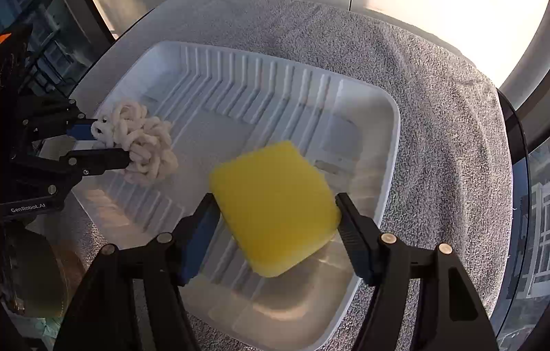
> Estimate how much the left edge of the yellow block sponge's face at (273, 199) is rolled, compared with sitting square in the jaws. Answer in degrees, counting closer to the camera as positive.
-1
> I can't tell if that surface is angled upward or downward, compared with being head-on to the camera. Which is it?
Upward.
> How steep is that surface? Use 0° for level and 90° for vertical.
17°.
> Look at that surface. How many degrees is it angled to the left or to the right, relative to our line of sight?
To the left by 1°.
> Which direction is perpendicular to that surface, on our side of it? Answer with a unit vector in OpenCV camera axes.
x=-0.01, y=-0.58, z=-0.81
